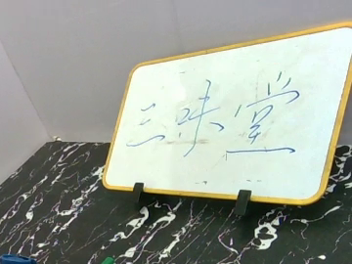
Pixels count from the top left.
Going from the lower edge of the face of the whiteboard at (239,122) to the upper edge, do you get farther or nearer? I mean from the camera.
farther

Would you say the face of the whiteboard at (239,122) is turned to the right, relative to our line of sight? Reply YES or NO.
NO

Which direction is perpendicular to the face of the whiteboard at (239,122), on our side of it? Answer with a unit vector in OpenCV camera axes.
x=-0.43, y=-0.43, z=-0.79

